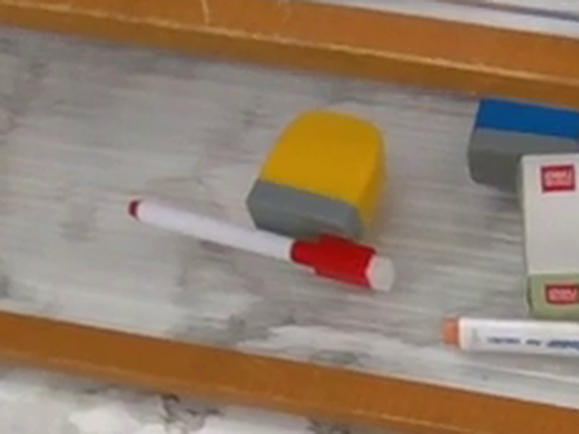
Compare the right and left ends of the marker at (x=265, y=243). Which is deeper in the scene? Left.
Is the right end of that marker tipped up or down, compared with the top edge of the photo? Down.
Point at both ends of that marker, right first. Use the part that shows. (x=394, y=274) and (x=128, y=209)
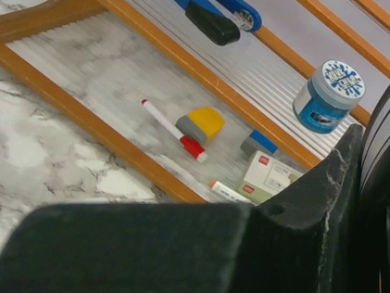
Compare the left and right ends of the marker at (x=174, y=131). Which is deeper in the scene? Left.
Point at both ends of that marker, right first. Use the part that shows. (x=205, y=159) and (x=141, y=101)
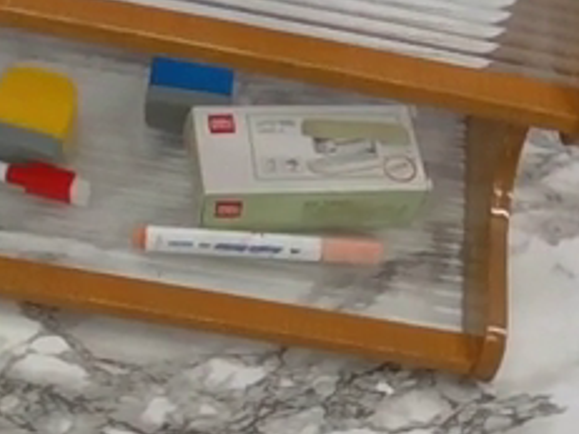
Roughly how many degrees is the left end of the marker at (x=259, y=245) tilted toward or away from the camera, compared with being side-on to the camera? 8 degrees toward.
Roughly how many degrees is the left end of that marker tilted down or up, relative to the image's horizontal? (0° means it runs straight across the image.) 3 degrees up.
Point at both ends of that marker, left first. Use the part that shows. (x=136, y=238) and (x=382, y=253)
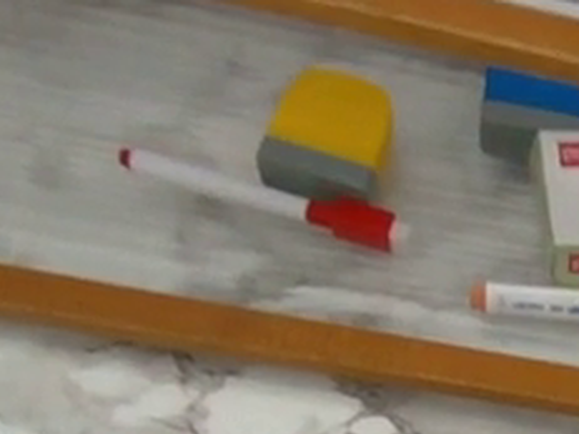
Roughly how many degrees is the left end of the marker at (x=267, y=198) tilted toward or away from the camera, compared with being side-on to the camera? 18 degrees away.
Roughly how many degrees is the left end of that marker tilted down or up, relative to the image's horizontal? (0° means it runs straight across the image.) 16 degrees up.
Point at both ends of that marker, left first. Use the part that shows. (x=118, y=157) and (x=401, y=236)
